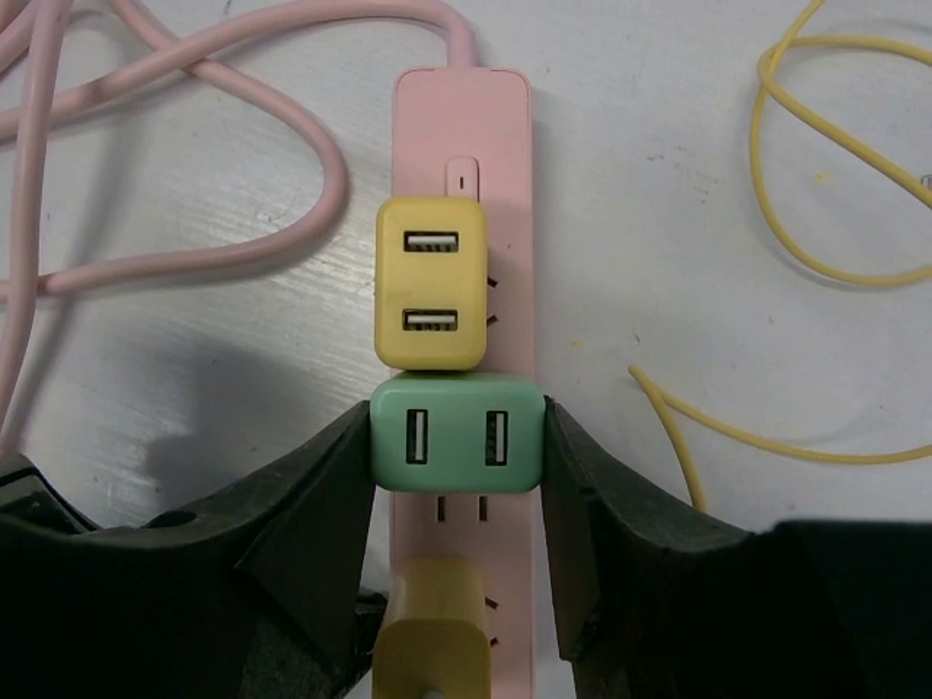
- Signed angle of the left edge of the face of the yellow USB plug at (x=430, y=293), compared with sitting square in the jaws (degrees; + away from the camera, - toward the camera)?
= -1
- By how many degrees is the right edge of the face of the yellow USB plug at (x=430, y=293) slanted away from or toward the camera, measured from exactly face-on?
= 4° toward the camera
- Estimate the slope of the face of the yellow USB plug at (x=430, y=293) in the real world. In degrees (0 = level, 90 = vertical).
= 3°
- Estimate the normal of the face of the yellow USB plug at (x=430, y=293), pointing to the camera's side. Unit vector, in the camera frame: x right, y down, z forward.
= [-0.01, 0.04, -1.00]
